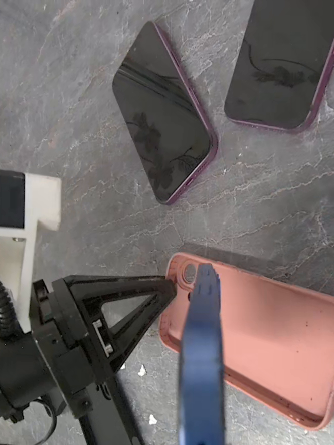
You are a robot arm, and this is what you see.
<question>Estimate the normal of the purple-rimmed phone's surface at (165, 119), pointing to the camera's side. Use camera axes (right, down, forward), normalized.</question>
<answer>[-0.73, -0.12, -0.67]</answer>
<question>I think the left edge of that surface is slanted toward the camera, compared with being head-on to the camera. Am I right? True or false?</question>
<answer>False</answer>
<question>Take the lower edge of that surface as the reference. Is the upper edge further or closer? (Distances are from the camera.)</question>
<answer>Further</answer>
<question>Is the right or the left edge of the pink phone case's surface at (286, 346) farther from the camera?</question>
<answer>Left</answer>
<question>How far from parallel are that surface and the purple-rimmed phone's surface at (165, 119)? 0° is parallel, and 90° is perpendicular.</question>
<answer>2°</answer>
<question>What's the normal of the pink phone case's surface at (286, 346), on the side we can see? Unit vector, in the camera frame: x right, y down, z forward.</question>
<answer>[-0.73, -0.16, -0.67]</answer>
